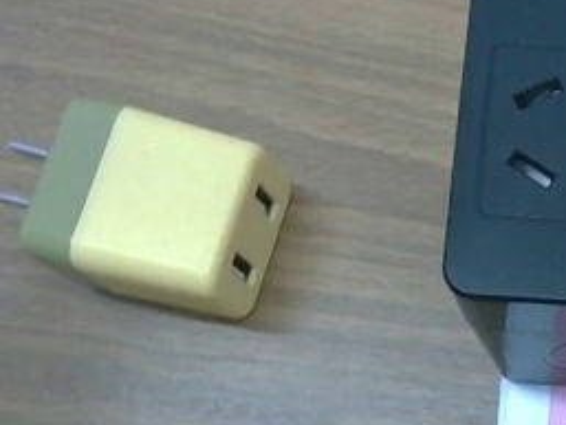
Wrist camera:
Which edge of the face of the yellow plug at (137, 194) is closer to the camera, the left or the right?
Right
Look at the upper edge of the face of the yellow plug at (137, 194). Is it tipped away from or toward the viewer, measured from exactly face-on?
Away
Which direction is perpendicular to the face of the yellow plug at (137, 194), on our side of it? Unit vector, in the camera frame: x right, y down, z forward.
x=-0.31, y=-0.36, z=-0.88
